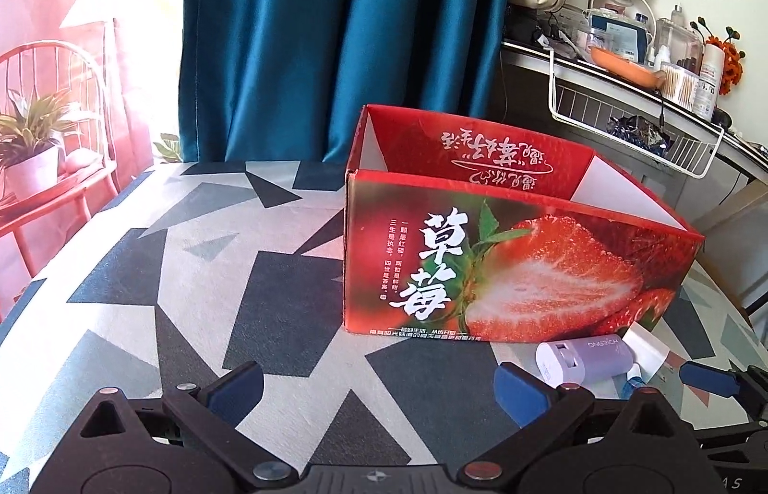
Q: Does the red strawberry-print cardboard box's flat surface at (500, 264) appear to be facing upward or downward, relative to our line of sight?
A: Downward
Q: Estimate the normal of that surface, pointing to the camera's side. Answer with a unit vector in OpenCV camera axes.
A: (0.00, 0.53, -0.85)
